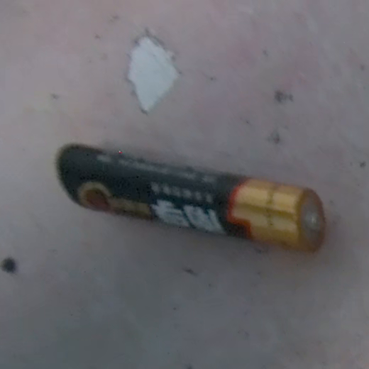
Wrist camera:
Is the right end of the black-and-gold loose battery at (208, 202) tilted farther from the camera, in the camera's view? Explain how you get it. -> Ends: right (325, 225); left (56, 173)
Axis, left to right (right, down, forward): [0.78, 0.04, -0.63]
Result: Nope.
